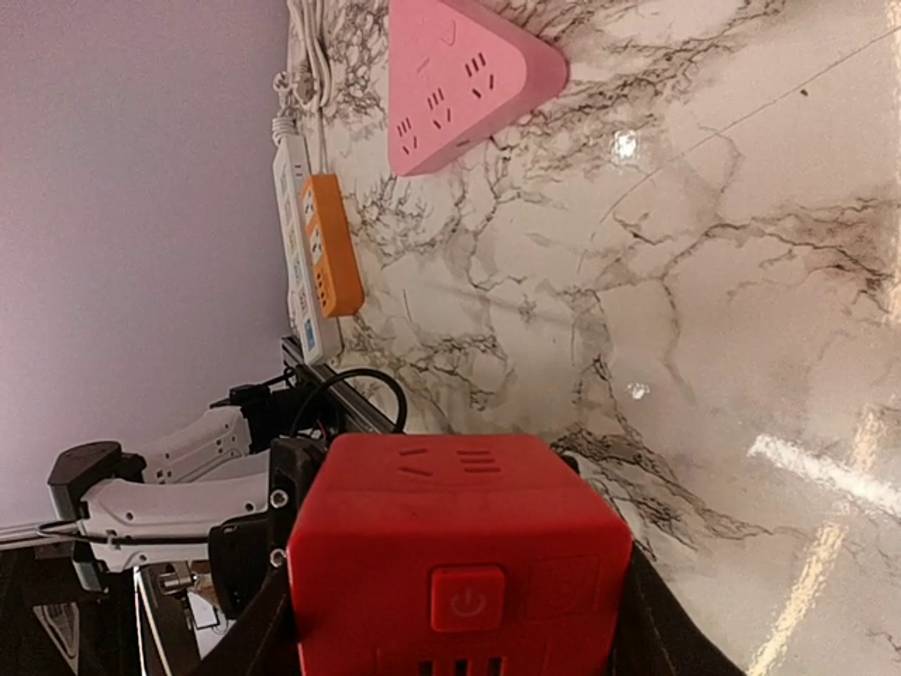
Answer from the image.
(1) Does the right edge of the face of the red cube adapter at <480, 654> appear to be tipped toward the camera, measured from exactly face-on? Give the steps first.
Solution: Normal (right, down, forward): [0.10, -0.01, -0.99]
Result: No.
